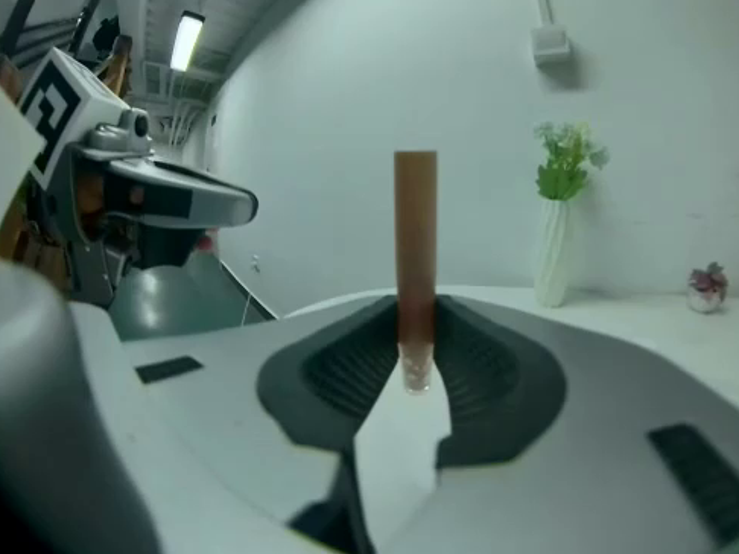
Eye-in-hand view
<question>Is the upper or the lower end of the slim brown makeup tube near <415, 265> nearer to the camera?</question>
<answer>Upper.</answer>
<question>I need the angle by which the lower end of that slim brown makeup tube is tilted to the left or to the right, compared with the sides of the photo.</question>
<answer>1° right.</answer>
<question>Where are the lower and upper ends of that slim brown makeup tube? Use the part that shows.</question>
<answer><417, 391> and <415, 151></answer>
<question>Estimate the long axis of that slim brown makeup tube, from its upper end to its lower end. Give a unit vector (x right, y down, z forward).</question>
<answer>[0.08, 0.84, 0.54]</answer>
